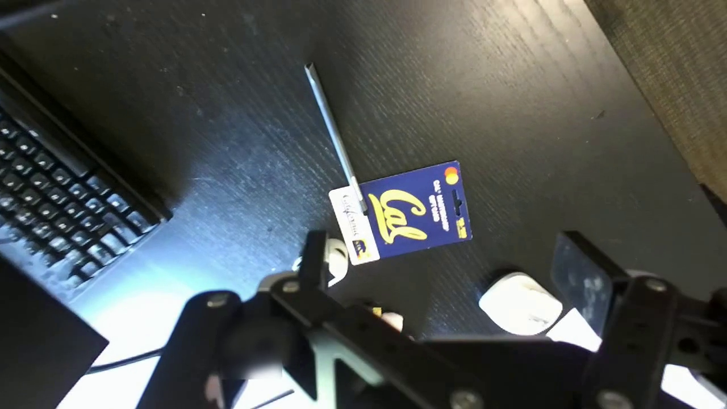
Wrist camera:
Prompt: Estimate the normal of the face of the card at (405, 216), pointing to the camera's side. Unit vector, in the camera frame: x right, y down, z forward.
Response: (-0.02, 0.45, -0.89)

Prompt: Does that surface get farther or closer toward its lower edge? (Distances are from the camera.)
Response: farther

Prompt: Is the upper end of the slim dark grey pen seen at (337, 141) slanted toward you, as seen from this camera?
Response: yes

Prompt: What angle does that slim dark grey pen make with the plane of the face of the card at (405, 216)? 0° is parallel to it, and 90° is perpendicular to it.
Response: 2 deg

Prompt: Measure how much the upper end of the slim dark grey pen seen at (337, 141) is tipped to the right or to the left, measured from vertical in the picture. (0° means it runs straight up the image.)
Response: 21 deg left

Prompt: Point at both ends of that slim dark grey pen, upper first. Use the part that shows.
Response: (307, 63) and (365, 213)

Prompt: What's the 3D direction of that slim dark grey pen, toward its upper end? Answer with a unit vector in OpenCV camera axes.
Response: (-0.33, -0.86, -0.39)

